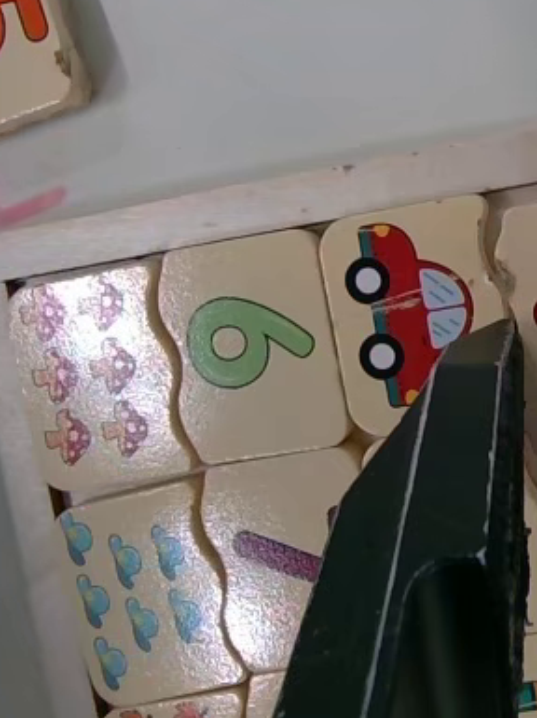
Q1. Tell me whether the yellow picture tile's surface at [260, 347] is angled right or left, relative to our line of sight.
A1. Left

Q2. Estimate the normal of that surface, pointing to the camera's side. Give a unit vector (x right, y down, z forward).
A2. [-0.42, 0.16, -0.89]

